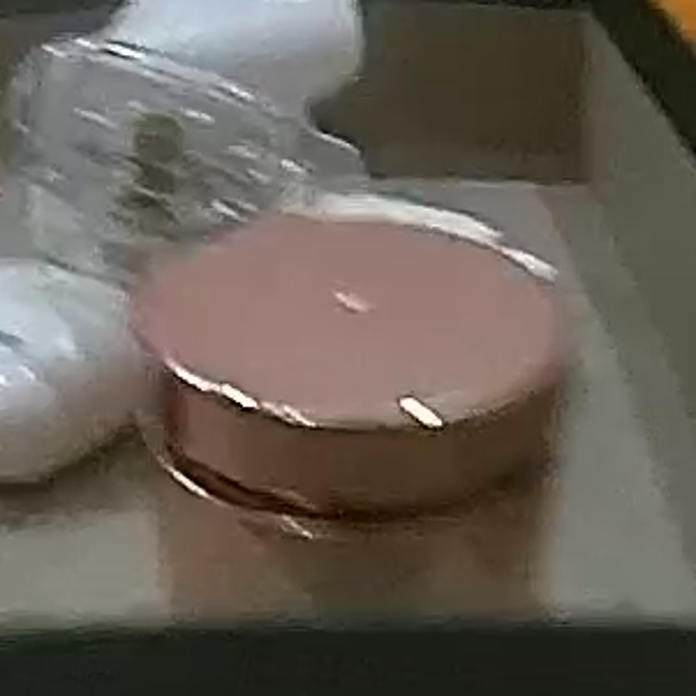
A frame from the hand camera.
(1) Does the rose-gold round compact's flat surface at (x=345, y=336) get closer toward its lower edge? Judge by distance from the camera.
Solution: Yes
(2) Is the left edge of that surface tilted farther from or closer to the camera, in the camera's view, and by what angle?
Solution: 1 degree closer
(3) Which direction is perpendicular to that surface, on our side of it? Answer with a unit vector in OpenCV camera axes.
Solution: x=0.01, y=-0.83, z=-0.55
